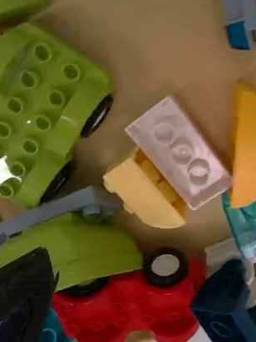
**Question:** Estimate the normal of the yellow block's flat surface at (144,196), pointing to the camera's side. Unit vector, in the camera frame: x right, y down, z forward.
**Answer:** (-0.19, 0.37, -0.91)

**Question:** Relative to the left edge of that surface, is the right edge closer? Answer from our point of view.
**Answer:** Yes

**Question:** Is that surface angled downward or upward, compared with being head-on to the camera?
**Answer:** Down

